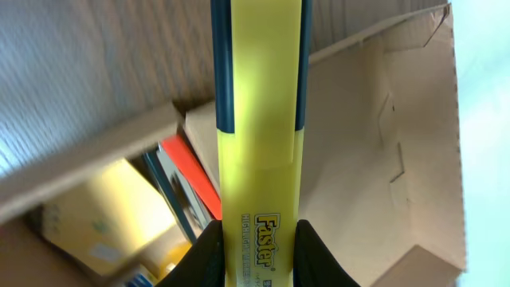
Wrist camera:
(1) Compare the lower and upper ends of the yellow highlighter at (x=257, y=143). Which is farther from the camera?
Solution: Lower.
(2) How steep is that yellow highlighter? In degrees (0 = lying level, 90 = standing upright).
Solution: 5 deg.
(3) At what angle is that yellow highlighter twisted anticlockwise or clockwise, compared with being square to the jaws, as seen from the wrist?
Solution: 0 deg.
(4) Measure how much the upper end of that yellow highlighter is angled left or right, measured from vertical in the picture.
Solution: 1 deg right.
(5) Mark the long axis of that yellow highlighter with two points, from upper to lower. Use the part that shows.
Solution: (x=259, y=0) and (x=256, y=286)
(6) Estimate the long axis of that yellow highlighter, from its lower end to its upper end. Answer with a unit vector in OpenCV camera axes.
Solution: (0.01, -0.93, -0.36)
